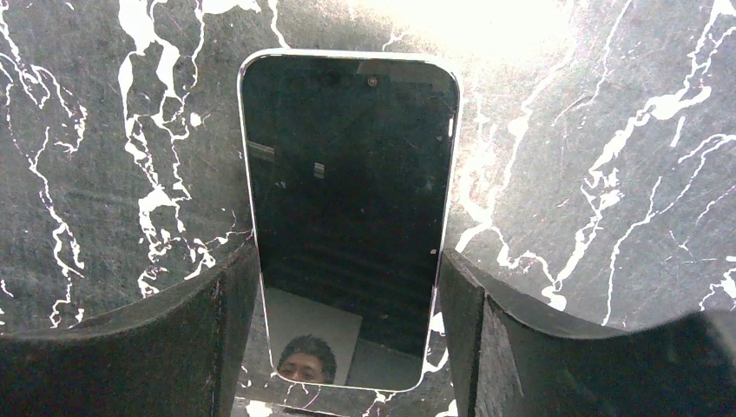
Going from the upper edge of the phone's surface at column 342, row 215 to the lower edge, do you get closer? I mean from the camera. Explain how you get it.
Normal (right, down, forward): (-0.04, 0.42, -0.91)
Result: no

